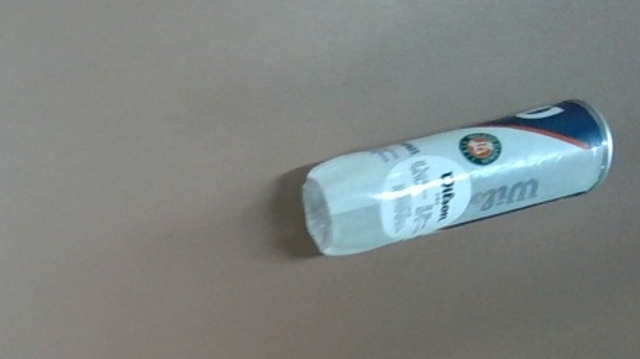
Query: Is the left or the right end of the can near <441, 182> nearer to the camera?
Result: The left end
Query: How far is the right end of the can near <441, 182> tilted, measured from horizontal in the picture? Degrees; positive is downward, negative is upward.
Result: -15
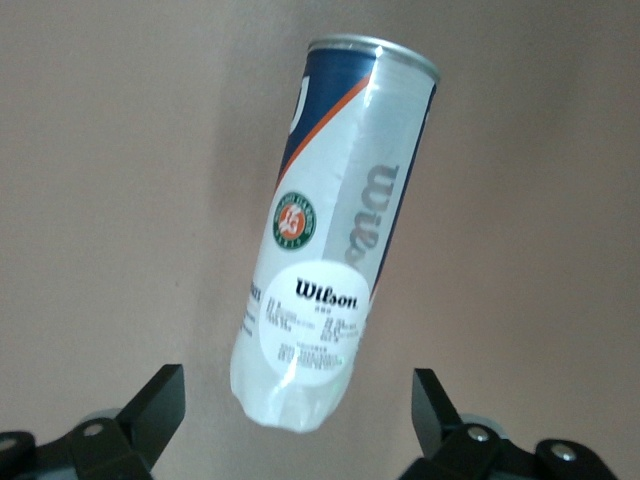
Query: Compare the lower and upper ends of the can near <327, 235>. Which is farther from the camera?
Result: The lower end
